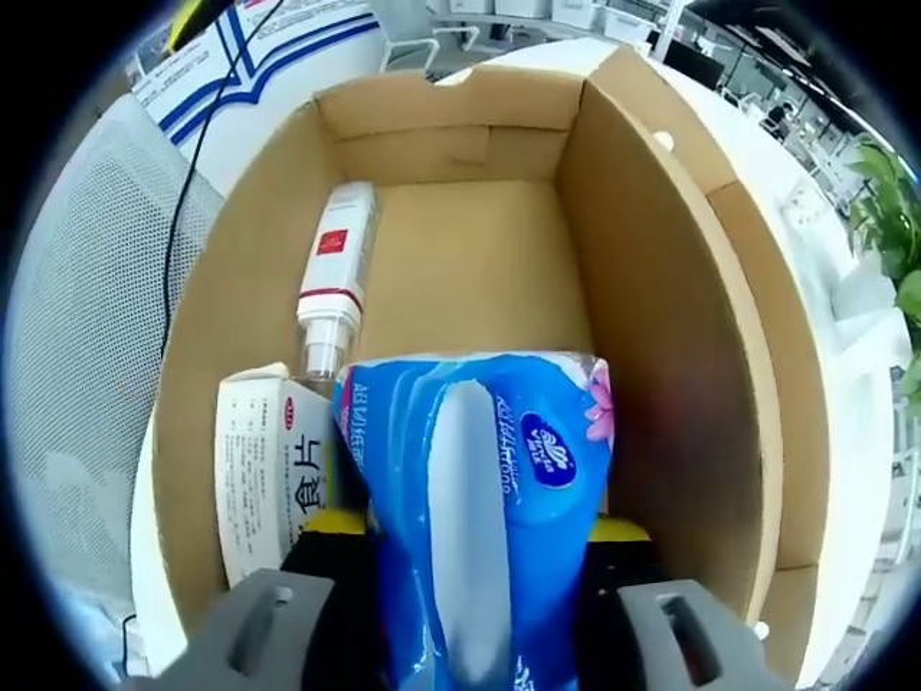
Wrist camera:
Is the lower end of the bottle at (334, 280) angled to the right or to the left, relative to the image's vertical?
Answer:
to the left
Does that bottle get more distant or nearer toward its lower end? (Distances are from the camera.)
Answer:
nearer
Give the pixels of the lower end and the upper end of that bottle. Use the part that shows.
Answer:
(322, 381) and (358, 181)
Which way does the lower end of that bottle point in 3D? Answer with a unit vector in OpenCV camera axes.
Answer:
[0.01, 0.96, -0.29]
